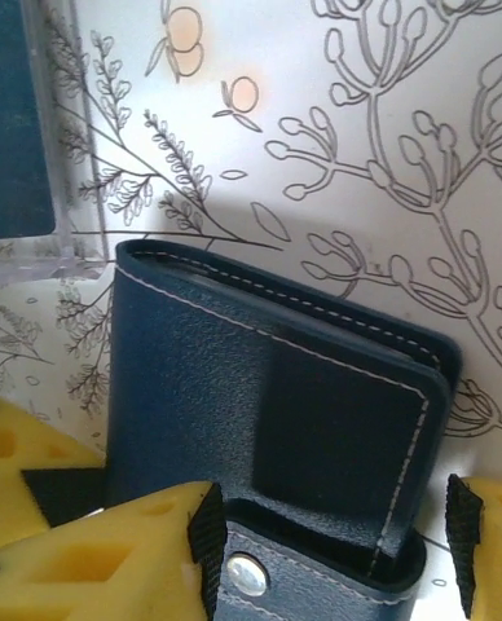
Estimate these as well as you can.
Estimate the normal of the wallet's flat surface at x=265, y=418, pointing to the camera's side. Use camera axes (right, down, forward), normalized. (-0.53, 0.22, -0.82)
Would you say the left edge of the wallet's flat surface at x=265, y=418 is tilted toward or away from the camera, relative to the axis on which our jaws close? Away.
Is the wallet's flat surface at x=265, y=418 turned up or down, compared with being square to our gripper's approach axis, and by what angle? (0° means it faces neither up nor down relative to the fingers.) 12 degrees up.
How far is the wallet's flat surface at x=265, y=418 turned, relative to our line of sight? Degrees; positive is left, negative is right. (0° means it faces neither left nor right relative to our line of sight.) 33
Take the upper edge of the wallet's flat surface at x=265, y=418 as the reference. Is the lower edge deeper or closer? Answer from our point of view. Deeper.
